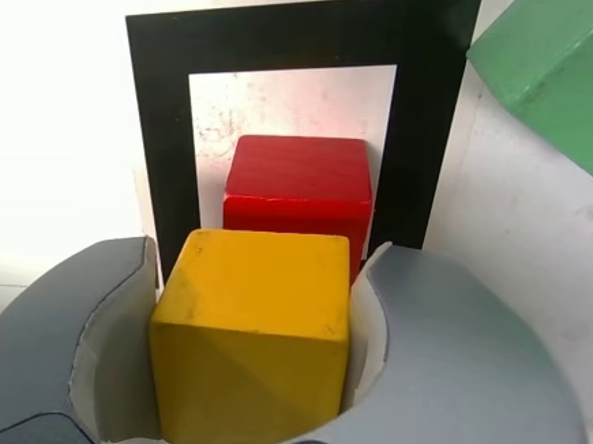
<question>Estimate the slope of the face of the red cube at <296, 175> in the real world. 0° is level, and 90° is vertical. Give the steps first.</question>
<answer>Normal (right, down, forward): [0.08, -0.83, -0.55]
Up: [-0.02, 0.54, -0.84]
Result: 89 degrees</answer>
